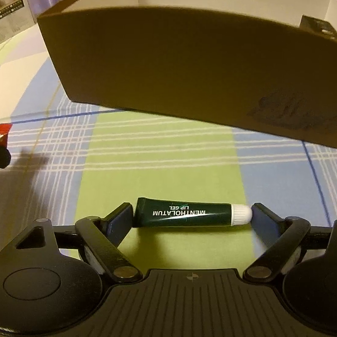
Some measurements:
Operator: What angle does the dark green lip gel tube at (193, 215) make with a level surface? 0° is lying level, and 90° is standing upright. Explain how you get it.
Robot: Ends: right (251, 215); left (134, 212)
Axis, left to right (right, down, forward): (0.98, 0.01, -0.21)
Up: (-0.08, -0.49, -0.87)
Result: 6 degrees
